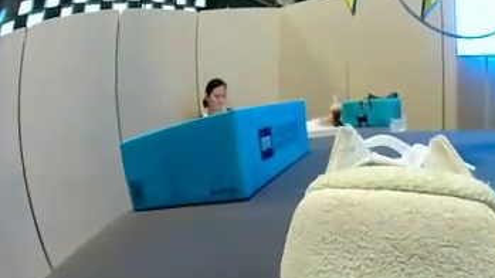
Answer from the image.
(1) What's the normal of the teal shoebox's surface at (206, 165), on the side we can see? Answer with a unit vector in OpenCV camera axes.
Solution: (-0.45, 0.18, -0.87)
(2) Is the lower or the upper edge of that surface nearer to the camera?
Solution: Upper.
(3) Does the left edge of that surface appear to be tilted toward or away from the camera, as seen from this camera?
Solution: Away.
